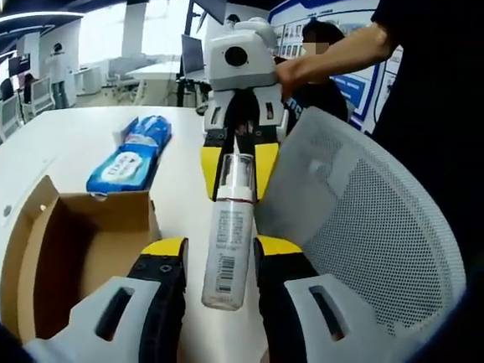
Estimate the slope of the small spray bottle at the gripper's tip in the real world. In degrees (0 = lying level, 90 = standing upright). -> 26 degrees
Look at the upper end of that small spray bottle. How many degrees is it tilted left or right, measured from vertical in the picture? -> 7 degrees right
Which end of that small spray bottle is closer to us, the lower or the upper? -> Lower
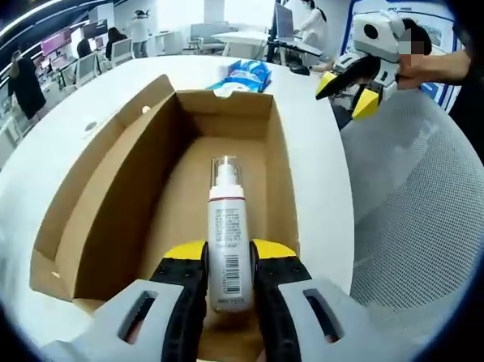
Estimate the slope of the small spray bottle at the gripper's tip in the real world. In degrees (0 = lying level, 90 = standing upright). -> 3 degrees
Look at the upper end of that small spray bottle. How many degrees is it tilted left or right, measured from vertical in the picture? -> 1 degree left
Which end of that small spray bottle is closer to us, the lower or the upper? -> Lower
